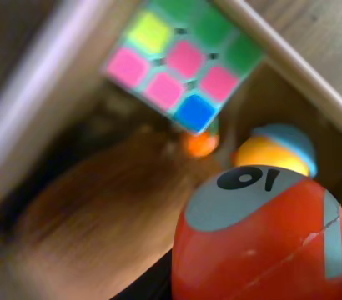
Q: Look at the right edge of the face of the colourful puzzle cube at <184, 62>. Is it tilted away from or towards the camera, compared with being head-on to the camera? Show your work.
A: Normal (right, down, forward): x=-0.21, y=0.34, z=-0.92
Result: Towards the camera.
